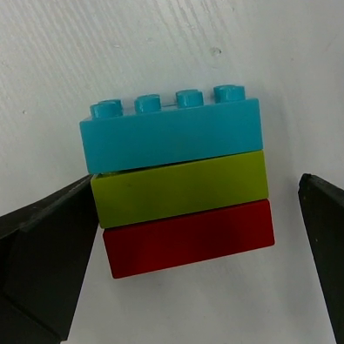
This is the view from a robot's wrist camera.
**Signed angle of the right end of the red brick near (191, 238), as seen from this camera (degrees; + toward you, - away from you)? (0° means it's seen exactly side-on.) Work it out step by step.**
Ends: right (273, 219); left (106, 258)
Axis, left to right (right, down, forward): (0.98, -0.21, -0.02)
Result: 0

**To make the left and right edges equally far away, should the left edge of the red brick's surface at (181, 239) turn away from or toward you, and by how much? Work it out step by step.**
Normal (right, down, forward): (0.04, 0.27, -0.96)
Result: turn it away from me by 4 deg

